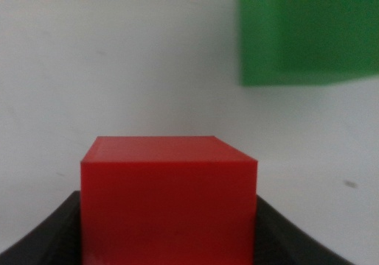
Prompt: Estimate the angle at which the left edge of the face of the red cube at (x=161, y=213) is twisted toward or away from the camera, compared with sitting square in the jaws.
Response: 4° toward

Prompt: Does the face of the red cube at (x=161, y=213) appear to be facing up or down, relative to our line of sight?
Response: down

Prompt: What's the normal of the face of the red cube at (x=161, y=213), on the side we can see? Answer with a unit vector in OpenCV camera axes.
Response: x=0.20, y=0.12, z=-0.97

